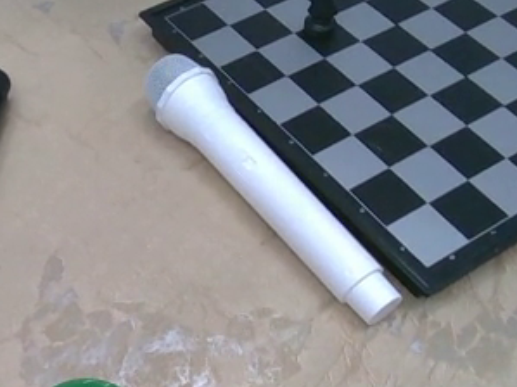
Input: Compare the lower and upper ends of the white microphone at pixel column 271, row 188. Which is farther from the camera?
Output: the upper end
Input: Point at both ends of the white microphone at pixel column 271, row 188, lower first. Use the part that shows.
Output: column 385, row 316 and column 157, row 61
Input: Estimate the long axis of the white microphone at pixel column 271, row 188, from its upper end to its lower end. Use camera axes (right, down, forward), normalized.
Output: x=0.61, y=0.69, z=-0.40
